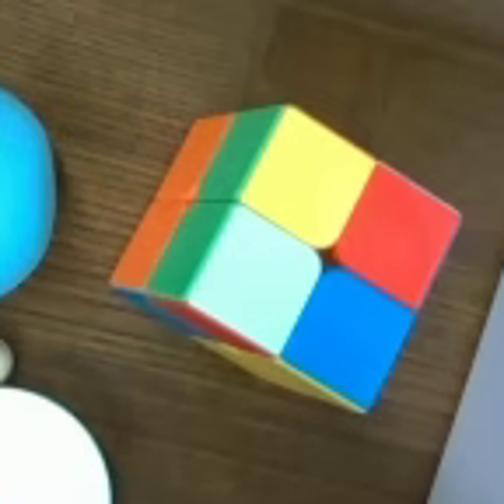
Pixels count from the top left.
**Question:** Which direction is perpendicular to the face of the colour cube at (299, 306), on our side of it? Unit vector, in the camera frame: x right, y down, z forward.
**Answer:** [0.43, 0.05, -0.90]

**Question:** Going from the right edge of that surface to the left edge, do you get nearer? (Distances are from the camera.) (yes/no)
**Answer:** yes

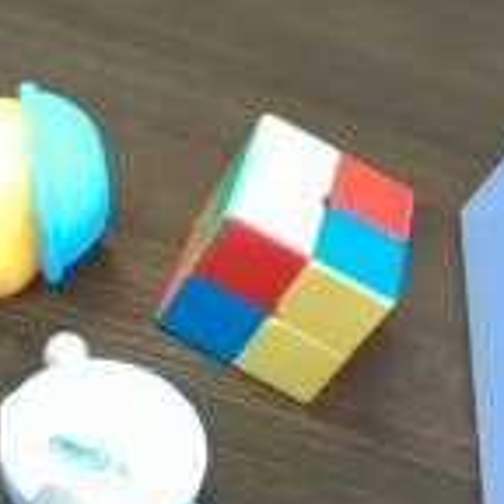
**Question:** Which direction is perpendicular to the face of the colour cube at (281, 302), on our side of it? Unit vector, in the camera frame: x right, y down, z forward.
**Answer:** [-0.21, 0.64, -0.74]

